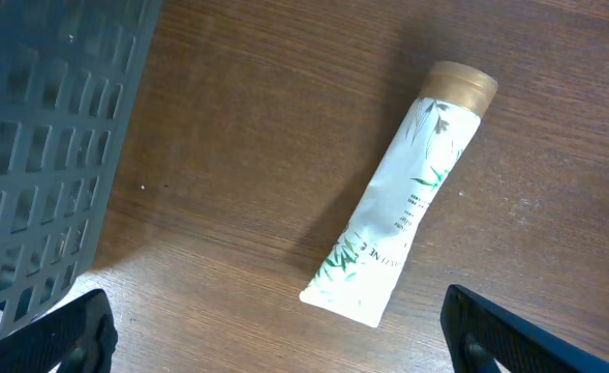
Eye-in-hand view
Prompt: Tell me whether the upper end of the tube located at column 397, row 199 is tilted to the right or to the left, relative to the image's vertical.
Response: right

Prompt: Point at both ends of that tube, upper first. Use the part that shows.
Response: column 468, row 66 and column 331, row 320

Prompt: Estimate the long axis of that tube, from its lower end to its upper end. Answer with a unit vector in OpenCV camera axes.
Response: [0.42, -0.89, -0.16]

